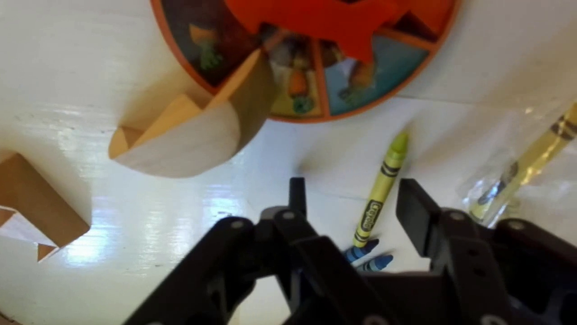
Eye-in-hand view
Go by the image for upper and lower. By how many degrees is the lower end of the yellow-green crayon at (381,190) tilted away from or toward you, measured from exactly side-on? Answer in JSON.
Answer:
{"direction": "away", "degrees": 45}
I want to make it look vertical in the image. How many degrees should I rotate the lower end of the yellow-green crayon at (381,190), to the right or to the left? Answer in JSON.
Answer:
{"turn": "right", "degrees": 23}
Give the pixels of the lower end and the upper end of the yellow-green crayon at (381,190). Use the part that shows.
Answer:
(357,247) and (405,132)
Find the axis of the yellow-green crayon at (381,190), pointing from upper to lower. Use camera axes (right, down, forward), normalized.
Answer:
(-0.09, 0.73, 0.68)
